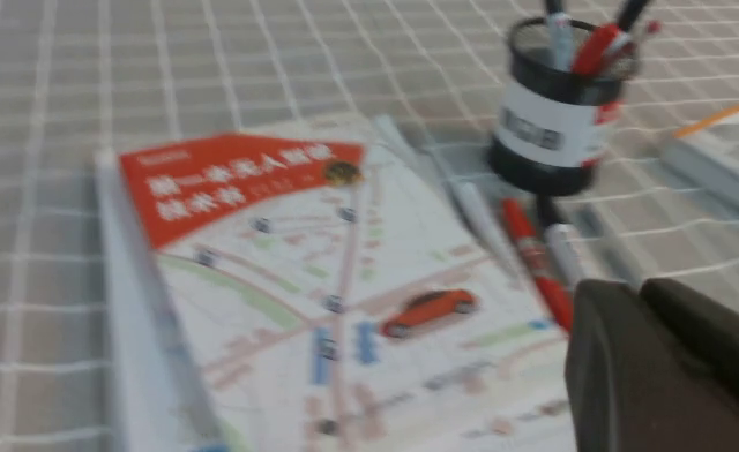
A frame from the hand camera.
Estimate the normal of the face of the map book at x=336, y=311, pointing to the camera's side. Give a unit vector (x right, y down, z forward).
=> [0.06, -0.74, -0.68]
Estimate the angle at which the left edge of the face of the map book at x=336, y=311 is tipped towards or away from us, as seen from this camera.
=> Towards by 2 degrees
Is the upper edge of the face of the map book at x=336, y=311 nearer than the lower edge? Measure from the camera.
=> No
